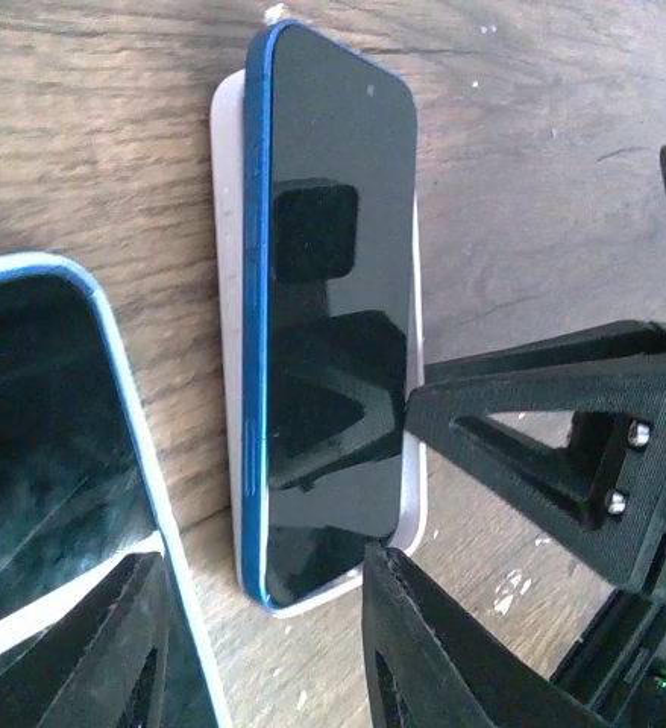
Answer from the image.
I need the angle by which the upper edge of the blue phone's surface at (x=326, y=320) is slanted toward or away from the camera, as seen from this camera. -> Toward by 4°
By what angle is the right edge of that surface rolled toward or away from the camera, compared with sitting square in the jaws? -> Away by 43°
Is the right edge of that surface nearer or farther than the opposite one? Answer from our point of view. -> Farther
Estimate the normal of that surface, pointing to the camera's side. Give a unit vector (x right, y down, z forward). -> (0.76, 0.10, -0.64)
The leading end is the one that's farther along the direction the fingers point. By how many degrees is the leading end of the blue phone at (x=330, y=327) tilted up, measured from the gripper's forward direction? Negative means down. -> 72
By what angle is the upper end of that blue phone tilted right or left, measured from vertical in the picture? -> Right by 2°
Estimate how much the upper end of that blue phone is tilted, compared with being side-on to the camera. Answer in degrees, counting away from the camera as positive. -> -3
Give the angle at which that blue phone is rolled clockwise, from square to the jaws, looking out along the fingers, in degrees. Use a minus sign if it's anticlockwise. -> 2
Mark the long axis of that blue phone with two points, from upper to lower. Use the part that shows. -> (x=340, y=19) and (x=319, y=614)
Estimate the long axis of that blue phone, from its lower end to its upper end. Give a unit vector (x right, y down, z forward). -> (0.04, -0.99, -0.11)
